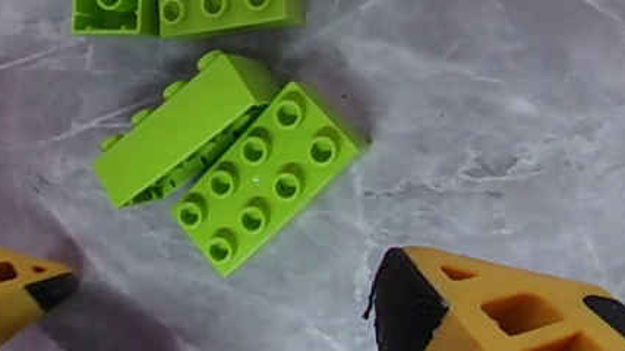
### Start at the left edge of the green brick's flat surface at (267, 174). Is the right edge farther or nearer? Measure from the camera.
nearer

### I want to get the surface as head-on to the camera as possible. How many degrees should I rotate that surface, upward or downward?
turn it up by 6 deg

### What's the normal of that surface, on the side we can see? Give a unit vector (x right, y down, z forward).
x=-0.30, y=0.11, z=-0.95

